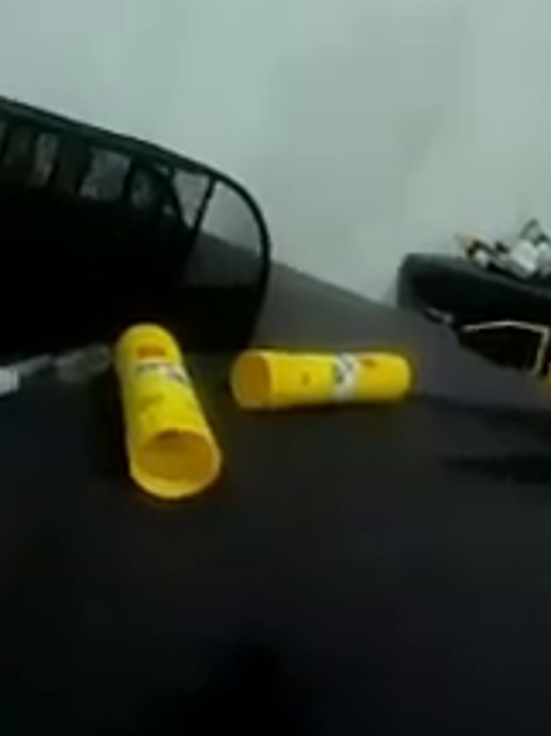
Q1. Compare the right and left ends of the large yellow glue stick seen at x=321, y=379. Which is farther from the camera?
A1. right

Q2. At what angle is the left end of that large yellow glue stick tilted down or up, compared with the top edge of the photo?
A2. down by 1 degree

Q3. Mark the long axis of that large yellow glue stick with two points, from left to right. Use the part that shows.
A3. x=234, y=379 and x=409, y=375

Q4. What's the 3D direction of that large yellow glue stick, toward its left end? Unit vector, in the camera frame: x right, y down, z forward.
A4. [-0.74, -0.02, -0.68]

